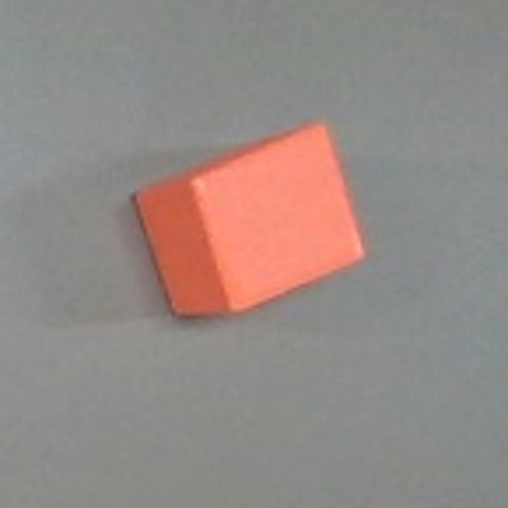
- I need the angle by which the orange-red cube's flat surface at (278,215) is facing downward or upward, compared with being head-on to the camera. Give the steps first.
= Normal (right, down, forward): [0.46, -0.01, -0.89]
Result: 2° up
